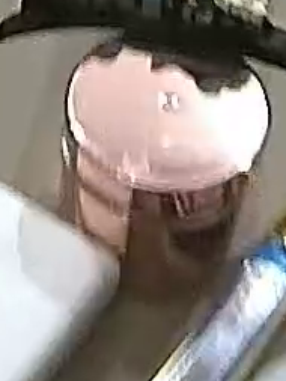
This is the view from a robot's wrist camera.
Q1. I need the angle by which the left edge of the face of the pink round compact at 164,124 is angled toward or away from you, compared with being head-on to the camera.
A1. 6° toward me.

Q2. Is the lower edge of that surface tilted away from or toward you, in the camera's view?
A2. Toward me.

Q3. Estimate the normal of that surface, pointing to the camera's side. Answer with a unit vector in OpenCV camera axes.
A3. [0.08, -0.41, -0.91]

